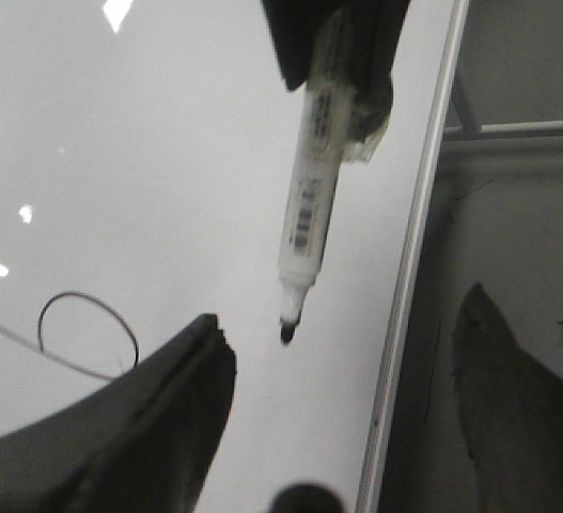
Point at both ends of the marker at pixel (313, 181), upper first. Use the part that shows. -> (343, 10) and (285, 342)
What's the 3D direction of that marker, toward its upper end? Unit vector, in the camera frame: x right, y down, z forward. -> [0.15, -0.94, -0.29]
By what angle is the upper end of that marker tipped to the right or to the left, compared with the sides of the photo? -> to the right by 10°
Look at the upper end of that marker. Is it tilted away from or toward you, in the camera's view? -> toward me
